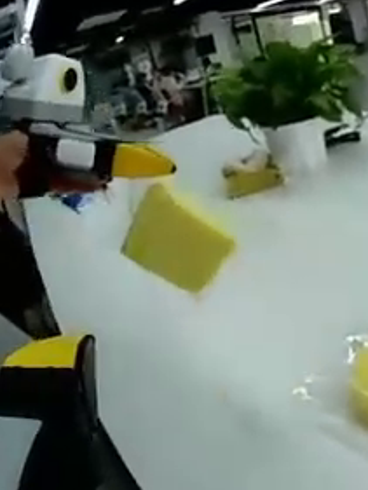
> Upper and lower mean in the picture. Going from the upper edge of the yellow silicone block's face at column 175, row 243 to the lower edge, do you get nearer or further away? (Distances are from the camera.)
further away
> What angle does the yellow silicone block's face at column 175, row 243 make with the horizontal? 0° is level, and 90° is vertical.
76°
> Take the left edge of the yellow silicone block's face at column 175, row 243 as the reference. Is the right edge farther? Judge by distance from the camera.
nope
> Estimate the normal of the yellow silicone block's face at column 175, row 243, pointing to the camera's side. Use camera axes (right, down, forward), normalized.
x=-0.27, y=0.29, z=-0.92
